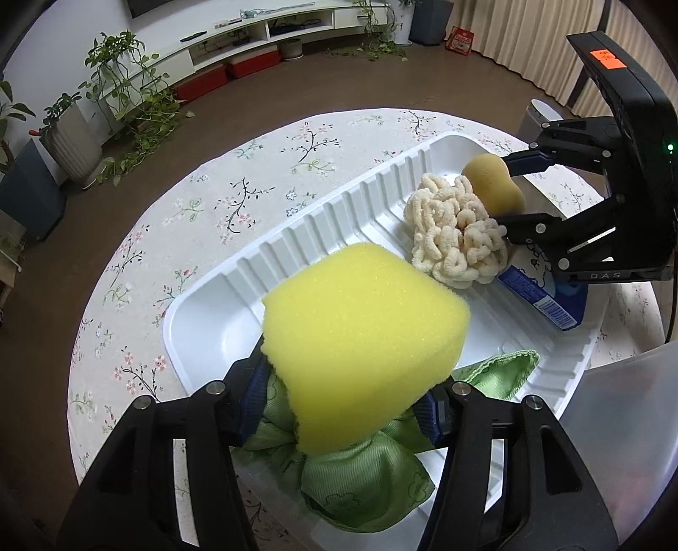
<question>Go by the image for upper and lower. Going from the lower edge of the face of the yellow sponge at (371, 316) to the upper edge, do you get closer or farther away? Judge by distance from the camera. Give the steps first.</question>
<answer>Normal (right, down, forward): [-0.09, -0.69, -0.72]
Result: Farther away.</answer>
